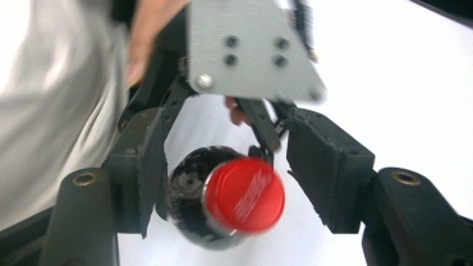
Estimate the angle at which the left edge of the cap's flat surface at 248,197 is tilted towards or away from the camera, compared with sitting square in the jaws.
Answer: 7 deg towards
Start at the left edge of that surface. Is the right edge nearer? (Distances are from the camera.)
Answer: No
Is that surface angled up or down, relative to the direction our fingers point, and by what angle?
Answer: 33 deg up
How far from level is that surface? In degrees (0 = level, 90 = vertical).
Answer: 4 deg
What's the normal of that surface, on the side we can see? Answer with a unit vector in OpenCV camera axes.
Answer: (0.25, -0.20, -0.95)
